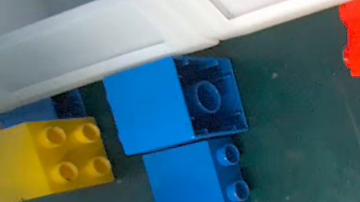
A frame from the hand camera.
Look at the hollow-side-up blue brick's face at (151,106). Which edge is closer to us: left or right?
Right
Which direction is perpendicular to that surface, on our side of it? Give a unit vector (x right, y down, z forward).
x=-0.72, y=0.07, z=-0.69
